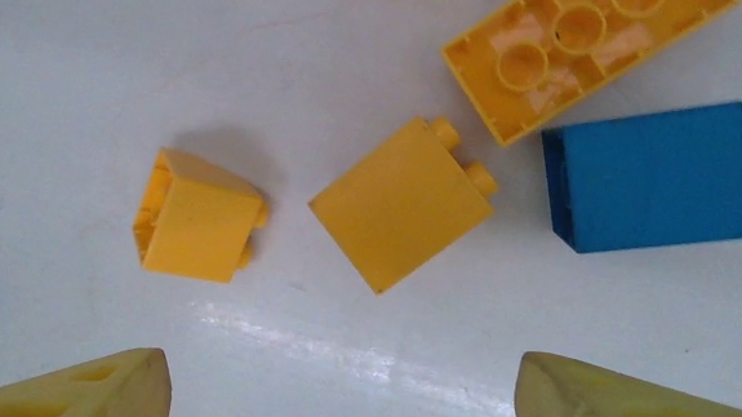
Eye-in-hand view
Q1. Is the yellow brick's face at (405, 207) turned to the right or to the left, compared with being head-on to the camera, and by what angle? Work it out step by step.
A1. Normal (right, down, forward): [-0.15, 0.13, -0.98]
Result: 5 degrees to the left

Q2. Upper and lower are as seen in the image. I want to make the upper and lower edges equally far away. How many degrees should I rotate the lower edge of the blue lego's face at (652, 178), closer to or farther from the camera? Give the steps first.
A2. Normal (right, down, forward): [-0.16, 0.11, -0.98]
Result: Turn it 4 degrees closer to the camera

